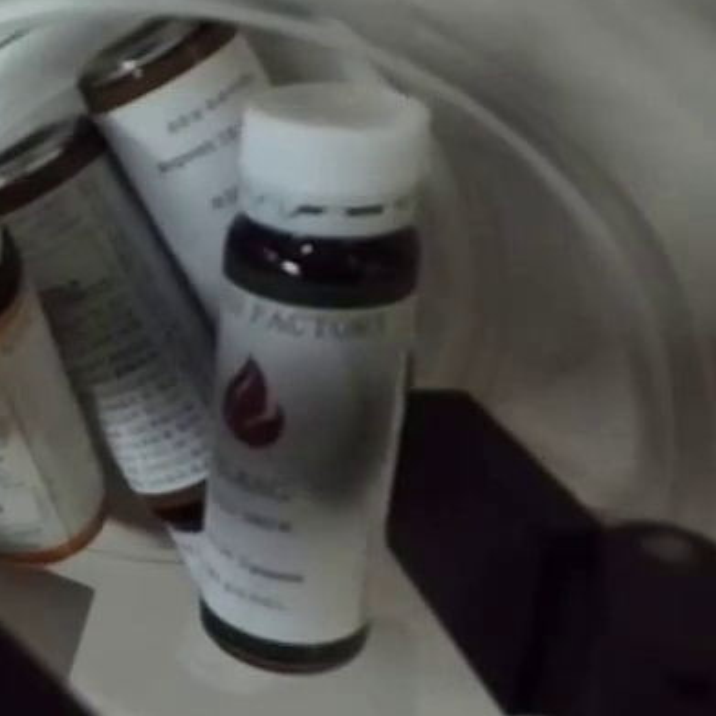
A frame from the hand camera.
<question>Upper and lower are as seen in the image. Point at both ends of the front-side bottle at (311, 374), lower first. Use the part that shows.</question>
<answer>(279, 670) and (342, 80)</answer>
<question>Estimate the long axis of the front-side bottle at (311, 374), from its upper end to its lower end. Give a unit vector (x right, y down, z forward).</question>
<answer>[-0.11, 0.91, 0.41]</answer>
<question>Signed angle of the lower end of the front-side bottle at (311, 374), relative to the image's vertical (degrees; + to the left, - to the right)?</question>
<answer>6</answer>
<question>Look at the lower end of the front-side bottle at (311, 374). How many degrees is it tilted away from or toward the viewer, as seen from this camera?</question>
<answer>26° away</answer>
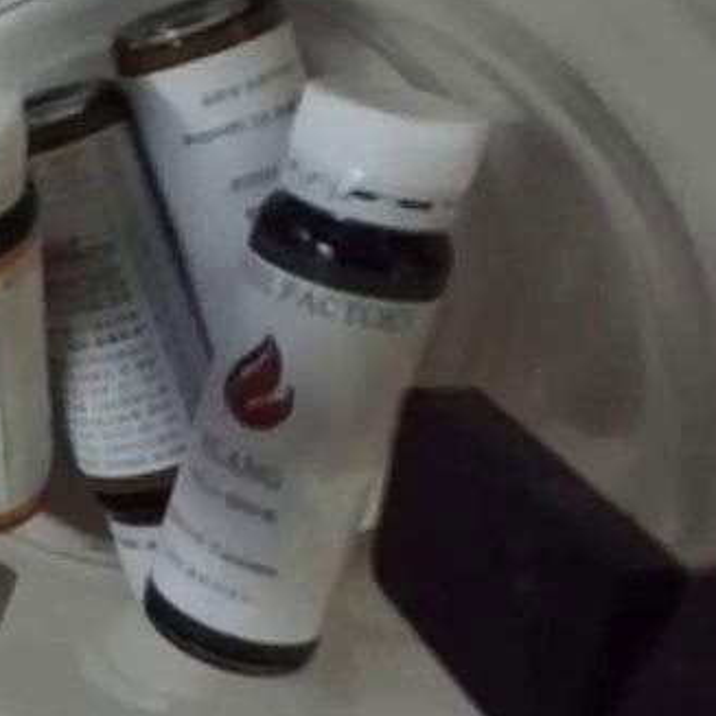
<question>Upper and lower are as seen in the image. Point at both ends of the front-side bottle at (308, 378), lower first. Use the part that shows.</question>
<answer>(218, 665) and (400, 87)</answer>
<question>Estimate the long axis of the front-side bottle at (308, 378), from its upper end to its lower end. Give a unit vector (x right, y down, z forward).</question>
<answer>[-0.28, 0.90, 0.33]</answer>
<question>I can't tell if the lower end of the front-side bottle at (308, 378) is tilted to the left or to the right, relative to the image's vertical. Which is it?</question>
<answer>Left</answer>
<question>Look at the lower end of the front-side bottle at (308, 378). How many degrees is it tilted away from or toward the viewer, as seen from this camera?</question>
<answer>21° away</answer>
